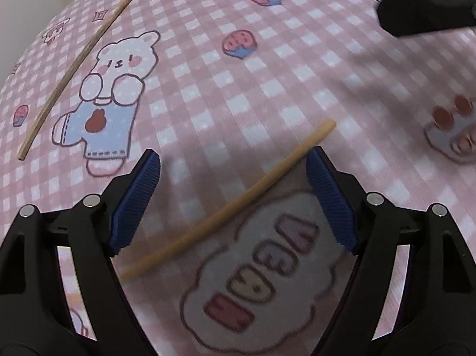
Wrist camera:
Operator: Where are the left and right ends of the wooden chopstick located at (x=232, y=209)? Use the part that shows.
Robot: (x=120, y=280) and (x=333, y=120)
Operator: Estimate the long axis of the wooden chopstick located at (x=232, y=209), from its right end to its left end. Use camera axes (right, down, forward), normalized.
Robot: [-0.78, 0.62, -0.07]
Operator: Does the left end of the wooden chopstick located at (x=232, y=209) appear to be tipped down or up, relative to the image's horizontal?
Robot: down
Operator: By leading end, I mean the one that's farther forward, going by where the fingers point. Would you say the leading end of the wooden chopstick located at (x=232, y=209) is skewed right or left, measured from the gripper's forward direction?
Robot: right
